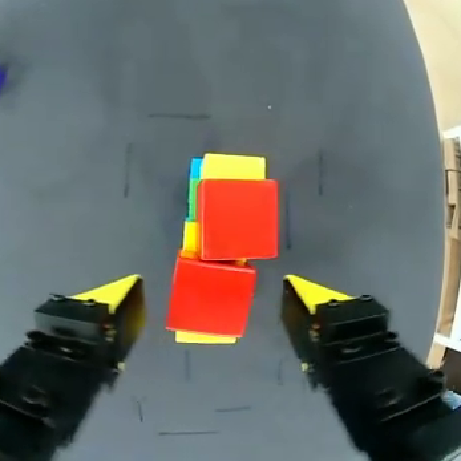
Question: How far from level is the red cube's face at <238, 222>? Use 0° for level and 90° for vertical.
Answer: 1°

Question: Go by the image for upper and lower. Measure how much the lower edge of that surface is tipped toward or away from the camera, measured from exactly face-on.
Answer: away from the camera by 2°

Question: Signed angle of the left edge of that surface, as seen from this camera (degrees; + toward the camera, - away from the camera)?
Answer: 12

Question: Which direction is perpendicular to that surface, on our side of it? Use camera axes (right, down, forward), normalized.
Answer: [0.17, 0.06, -0.98]

